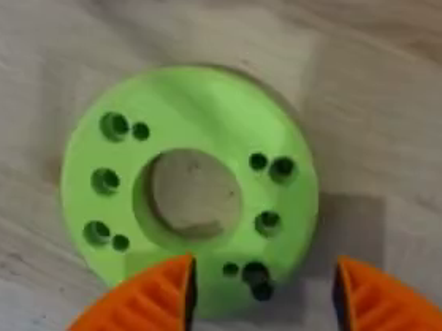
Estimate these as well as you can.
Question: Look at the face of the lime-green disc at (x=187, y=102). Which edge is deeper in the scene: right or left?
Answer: Left.

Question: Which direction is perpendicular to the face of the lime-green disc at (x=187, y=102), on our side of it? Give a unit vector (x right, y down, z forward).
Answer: (-0.10, 0.17, -0.98)

